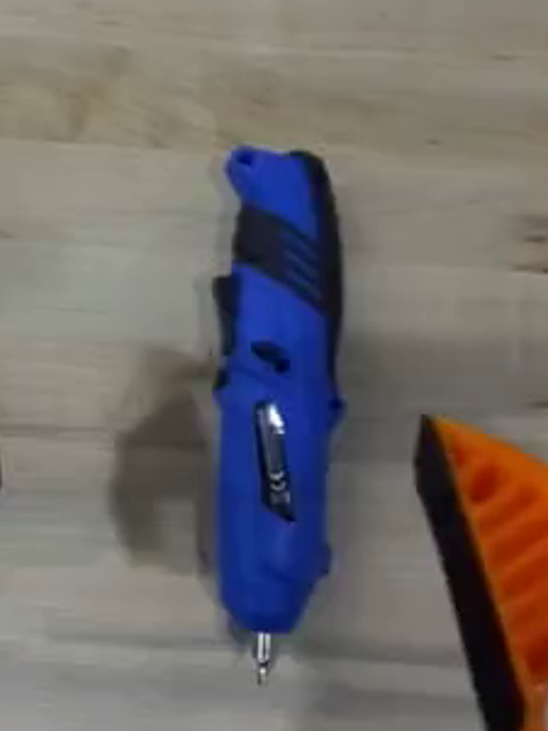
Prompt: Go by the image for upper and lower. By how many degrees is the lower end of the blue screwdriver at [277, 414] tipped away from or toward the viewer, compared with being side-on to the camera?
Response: 3 degrees toward

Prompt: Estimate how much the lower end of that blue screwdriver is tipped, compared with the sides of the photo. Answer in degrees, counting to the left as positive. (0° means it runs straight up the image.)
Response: 4

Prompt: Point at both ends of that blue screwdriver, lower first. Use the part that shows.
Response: [259, 683] and [294, 149]

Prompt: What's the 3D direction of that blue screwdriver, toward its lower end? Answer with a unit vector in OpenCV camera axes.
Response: x=-0.07, y=0.99, z=-0.10

